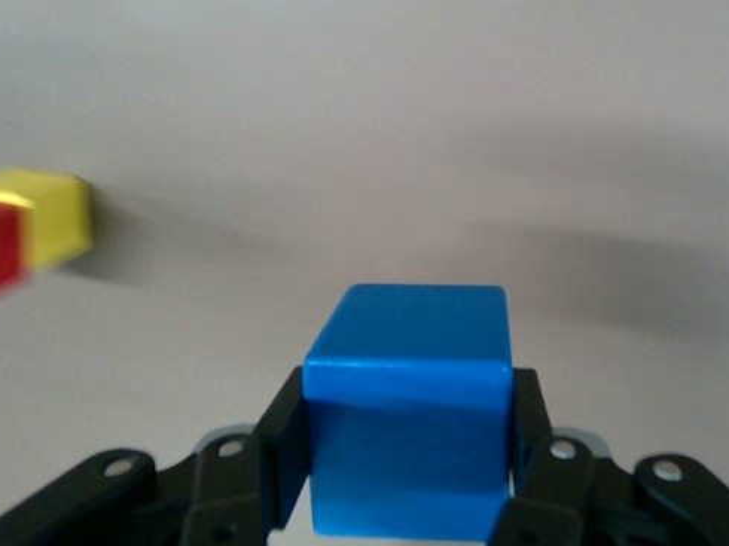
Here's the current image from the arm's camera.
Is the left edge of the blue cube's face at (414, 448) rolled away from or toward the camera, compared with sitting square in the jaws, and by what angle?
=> Away by 1 degree.
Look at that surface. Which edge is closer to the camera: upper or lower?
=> Upper.
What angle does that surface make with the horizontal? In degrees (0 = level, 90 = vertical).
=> 8 degrees.
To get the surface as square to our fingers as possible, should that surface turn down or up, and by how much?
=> Turn it up by 2 degrees.
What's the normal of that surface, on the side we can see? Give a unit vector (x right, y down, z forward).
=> (-0.15, 0.28, -0.95)
